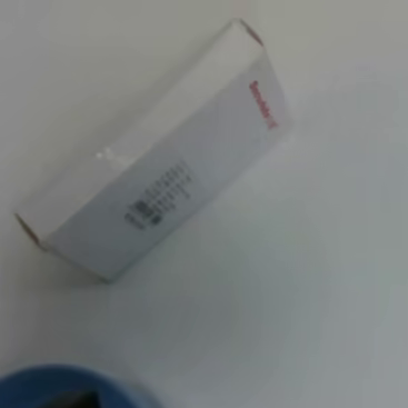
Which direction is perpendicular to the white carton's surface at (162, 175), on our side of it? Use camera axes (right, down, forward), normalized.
x=0.60, y=0.65, z=-0.47

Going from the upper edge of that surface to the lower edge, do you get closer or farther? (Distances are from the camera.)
farther

